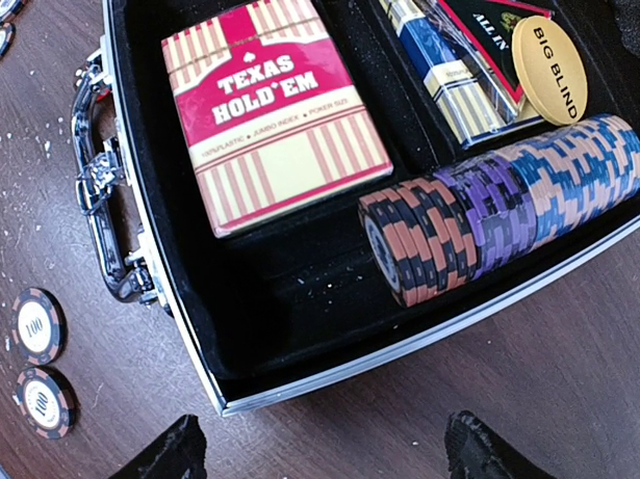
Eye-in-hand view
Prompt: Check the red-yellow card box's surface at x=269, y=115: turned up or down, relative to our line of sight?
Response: Up.

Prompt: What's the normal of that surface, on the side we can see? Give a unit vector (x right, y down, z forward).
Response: x=-0.01, y=-0.08, z=-1.00

